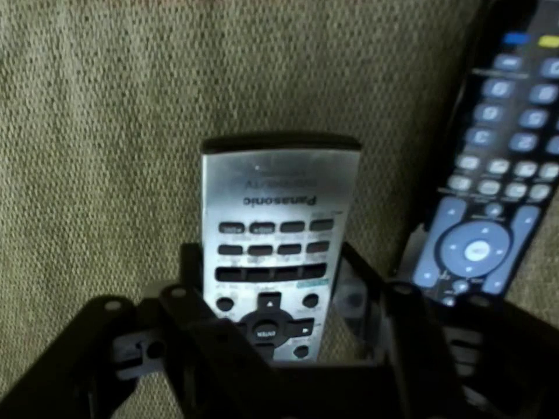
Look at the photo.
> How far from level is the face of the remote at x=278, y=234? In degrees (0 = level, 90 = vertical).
12 deg.
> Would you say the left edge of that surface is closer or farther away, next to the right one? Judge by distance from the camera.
Closer.
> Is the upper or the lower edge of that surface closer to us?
Upper.
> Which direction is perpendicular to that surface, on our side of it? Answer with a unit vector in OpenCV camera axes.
[0.25, 0.38, -0.89]
